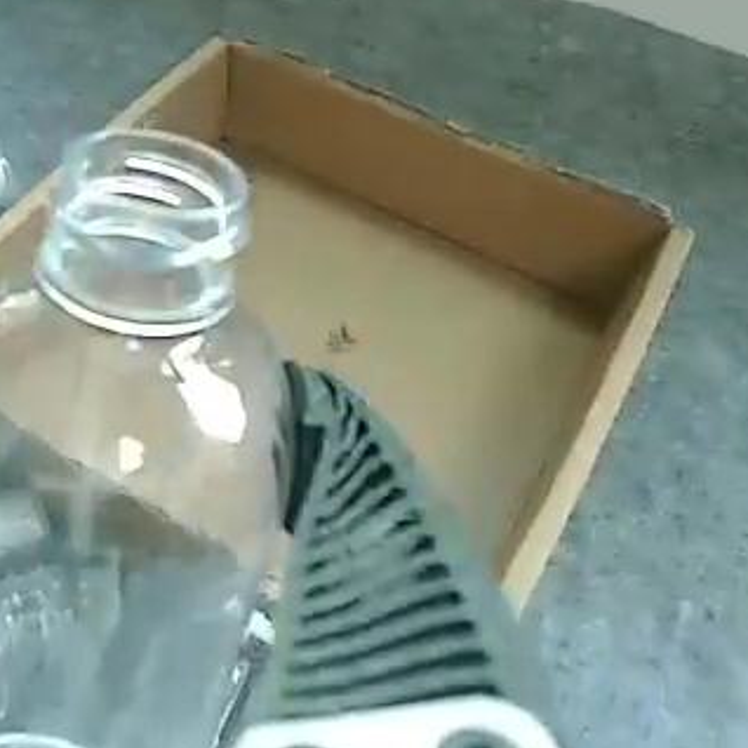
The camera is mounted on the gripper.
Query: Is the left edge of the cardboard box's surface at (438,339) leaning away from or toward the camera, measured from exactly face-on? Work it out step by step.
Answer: Normal (right, down, forward): x=0.18, y=-0.60, z=-0.78
Result: Toward.
